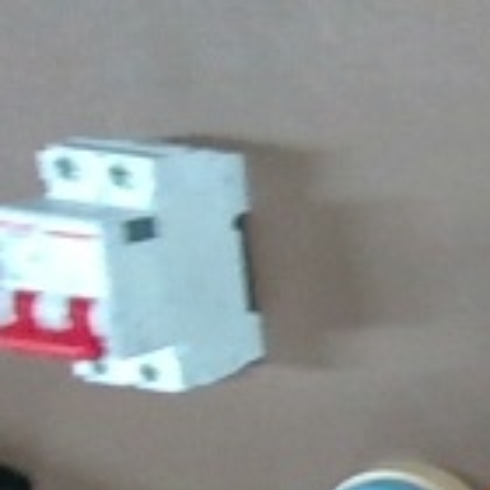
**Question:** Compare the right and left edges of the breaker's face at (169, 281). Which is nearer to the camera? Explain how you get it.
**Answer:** Normal (right, down, forward): (0.80, 0.08, -0.59)
Result: left

